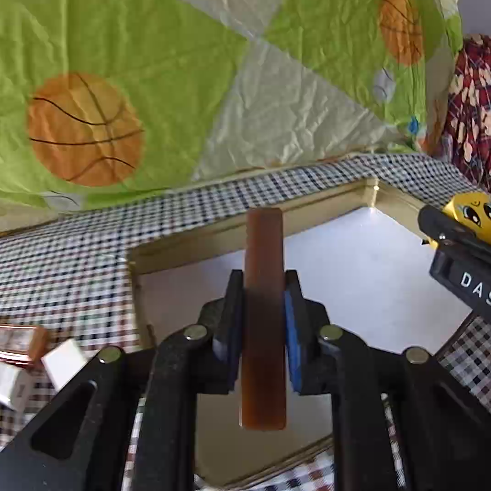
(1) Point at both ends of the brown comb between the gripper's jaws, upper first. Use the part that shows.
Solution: (263, 208) and (265, 430)
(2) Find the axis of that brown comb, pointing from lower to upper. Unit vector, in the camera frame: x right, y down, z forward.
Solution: (0.03, -0.86, 0.51)
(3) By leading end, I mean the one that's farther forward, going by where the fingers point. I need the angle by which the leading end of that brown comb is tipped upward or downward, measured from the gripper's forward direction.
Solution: 36° up
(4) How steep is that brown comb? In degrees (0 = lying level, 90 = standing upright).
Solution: 20°
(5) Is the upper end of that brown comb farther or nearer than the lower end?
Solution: farther
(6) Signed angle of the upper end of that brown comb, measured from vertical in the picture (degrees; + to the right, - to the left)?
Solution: -1
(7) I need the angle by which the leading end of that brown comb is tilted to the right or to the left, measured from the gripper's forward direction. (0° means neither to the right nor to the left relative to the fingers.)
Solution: 0°
